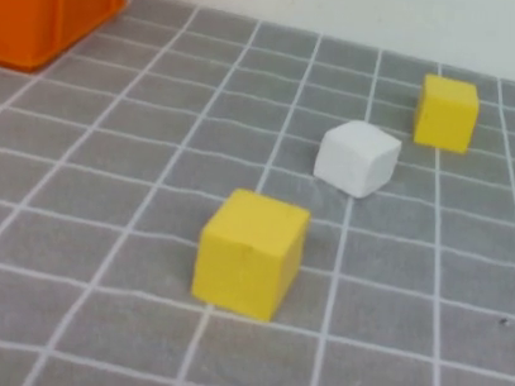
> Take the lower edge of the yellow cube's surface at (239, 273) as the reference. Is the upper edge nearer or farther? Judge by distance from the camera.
nearer
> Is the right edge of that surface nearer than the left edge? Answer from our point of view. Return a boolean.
true
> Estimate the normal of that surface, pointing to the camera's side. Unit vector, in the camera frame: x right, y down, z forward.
x=-0.37, y=0.50, z=-0.79
